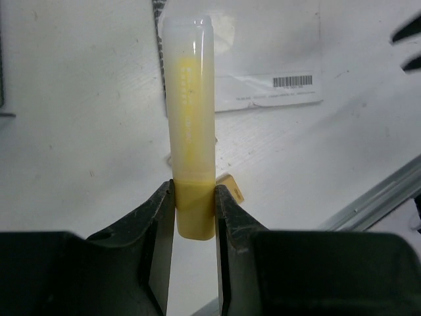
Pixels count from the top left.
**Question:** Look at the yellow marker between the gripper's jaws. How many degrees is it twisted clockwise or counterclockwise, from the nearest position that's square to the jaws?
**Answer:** 1 degree counterclockwise

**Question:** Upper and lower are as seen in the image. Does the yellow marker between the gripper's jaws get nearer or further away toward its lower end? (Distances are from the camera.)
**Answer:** further away

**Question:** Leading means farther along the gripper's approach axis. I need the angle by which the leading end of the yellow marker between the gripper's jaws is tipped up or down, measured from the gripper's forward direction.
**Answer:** 61 degrees up

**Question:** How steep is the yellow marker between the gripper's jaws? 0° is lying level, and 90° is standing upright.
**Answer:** 12 degrees

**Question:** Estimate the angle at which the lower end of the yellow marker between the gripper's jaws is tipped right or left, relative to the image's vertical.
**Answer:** 2 degrees right

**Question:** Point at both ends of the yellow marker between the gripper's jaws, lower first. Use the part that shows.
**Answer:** (196, 240) and (187, 17)

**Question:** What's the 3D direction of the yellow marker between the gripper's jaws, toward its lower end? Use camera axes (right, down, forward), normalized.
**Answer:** [0.01, 0.93, 0.36]

